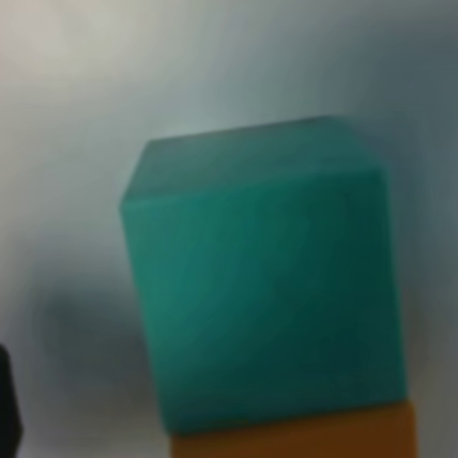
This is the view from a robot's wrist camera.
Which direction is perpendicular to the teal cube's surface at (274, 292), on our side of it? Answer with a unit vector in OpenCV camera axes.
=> x=0.05, y=0.28, z=-0.96
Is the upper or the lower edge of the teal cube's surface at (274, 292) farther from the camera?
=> Lower
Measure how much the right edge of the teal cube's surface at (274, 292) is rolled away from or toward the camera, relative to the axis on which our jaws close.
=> 4 degrees away
